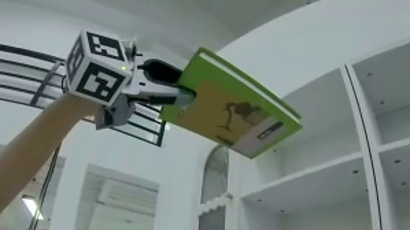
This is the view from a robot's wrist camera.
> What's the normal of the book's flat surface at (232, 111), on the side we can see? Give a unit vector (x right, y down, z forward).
[-0.07, 0.67, -0.74]
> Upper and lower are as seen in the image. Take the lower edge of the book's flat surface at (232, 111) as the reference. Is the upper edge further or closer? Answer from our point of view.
Closer.
